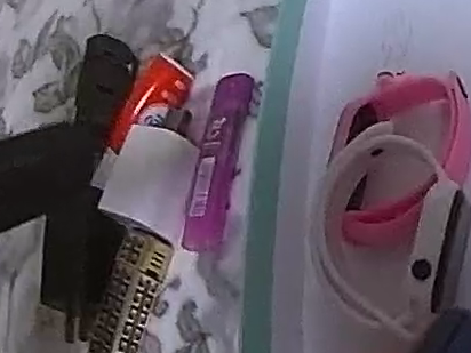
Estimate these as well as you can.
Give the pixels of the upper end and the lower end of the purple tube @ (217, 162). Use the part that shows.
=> (239, 72) and (200, 253)
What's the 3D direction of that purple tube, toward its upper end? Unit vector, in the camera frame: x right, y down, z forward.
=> [0.20, -0.89, 0.40]
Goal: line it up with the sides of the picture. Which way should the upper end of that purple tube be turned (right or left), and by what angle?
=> Turn it 12° left
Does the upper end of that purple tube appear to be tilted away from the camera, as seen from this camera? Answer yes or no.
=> Yes
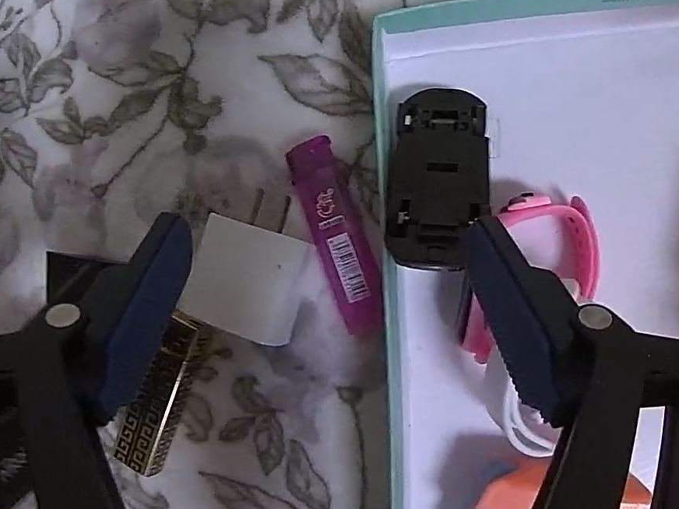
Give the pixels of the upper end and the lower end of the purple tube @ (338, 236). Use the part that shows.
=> (304, 141) and (373, 331)
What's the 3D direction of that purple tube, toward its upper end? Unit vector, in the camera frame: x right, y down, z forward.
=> [-0.33, -0.93, 0.15]
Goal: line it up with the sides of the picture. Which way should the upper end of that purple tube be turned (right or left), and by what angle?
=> Turn it 20° right
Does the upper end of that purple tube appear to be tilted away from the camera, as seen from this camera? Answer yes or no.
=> Yes
